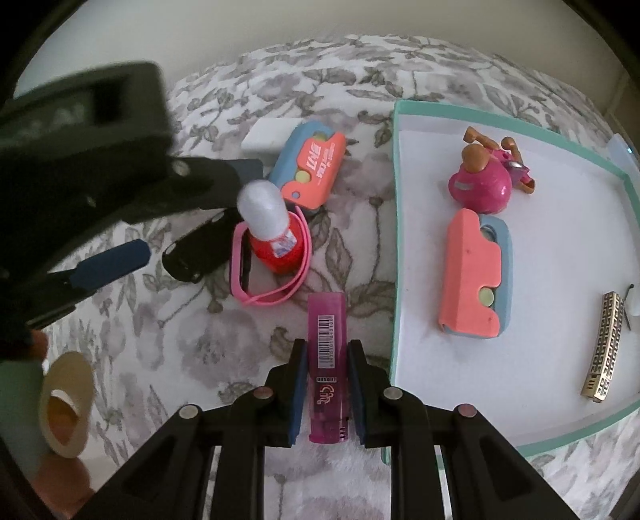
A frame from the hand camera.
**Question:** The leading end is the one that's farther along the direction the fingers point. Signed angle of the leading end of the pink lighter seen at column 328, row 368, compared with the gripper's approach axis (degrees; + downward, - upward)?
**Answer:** -62

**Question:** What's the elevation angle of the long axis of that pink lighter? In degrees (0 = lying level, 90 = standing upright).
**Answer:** 3 deg

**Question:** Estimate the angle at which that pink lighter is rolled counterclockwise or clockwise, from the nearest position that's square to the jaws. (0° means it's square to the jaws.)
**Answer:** counterclockwise by 4 deg

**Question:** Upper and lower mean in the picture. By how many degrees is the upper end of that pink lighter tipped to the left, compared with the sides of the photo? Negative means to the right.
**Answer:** 3

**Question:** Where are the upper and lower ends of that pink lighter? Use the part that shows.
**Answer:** column 324, row 292 and column 332, row 443

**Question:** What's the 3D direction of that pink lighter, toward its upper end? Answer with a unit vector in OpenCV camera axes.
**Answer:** (-0.05, -0.95, 0.31)

